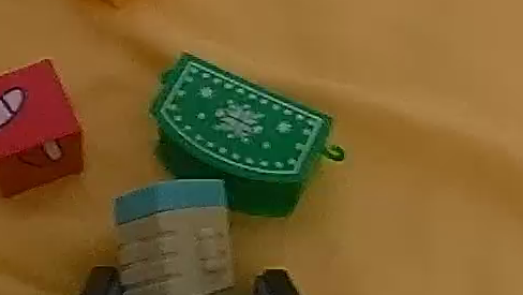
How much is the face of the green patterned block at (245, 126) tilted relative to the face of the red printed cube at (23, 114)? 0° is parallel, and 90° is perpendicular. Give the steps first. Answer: Normal (right, down, forward): (0.06, -0.39, -0.92)
Other normal: (0.10, -0.44, -0.89)
Result: 4 degrees
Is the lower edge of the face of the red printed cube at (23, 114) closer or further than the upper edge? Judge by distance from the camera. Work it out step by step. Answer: Normal (right, down, forward): (0.10, -0.44, -0.89)
Result: closer
